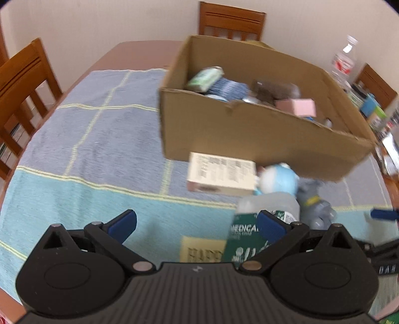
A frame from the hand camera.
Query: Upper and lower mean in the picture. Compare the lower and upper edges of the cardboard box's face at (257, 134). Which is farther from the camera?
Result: The lower edge.
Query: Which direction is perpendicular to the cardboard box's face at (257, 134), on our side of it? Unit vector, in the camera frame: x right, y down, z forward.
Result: (-0.11, 0.82, -0.56)
